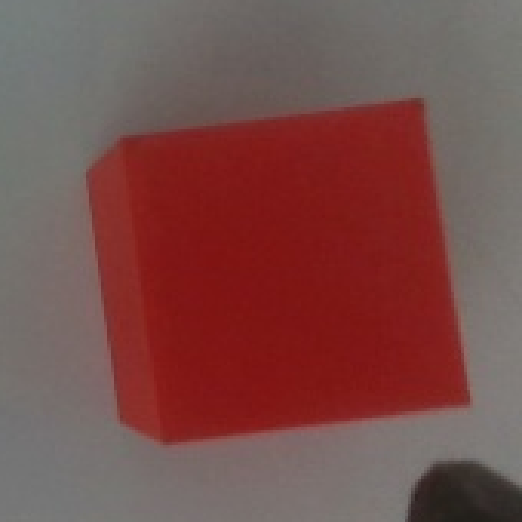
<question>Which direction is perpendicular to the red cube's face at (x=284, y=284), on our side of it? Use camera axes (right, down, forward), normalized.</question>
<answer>x=0.22, y=-0.07, z=-0.97</answer>
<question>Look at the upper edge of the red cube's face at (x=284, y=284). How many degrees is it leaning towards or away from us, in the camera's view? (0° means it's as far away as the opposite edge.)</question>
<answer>away by 3°</answer>
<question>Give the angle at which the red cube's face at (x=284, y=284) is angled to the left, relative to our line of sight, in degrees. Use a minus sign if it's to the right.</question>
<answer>-14</answer>
